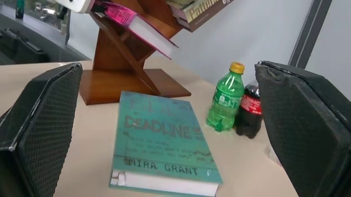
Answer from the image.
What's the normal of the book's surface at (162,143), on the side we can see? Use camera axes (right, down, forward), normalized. (0.23, -0.88, -0.42)
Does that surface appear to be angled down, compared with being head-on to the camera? No
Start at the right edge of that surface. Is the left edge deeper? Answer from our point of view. No
